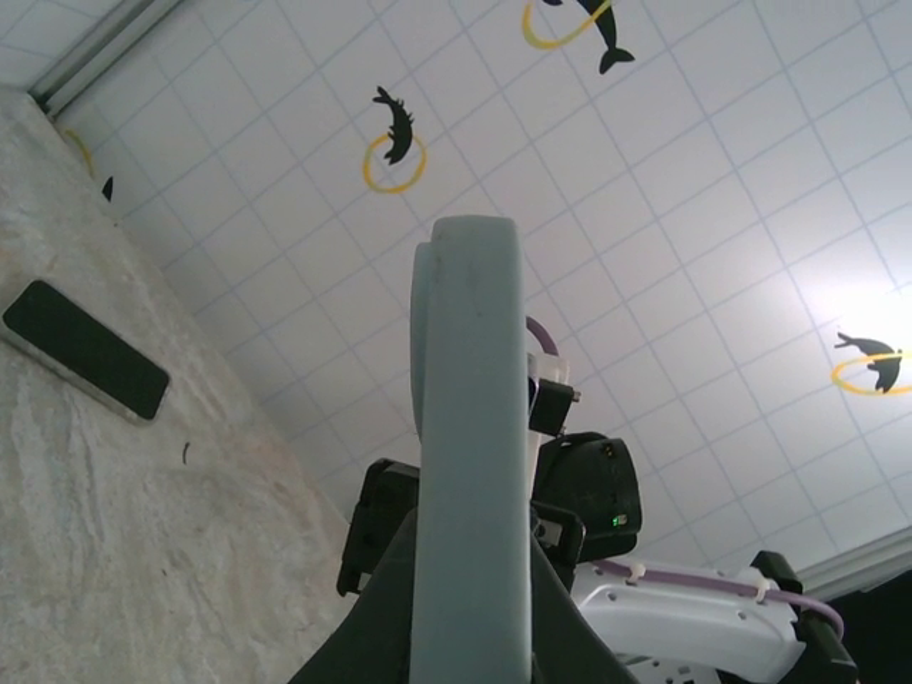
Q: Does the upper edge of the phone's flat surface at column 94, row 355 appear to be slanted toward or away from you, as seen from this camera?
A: Away.
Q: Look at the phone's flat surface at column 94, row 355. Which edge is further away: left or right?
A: Right.
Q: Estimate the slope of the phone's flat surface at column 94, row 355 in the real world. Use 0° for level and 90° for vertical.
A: 1°.
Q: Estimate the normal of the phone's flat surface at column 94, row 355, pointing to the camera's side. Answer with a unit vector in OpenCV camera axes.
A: x=0.84, y=-0.48, z=-0.24
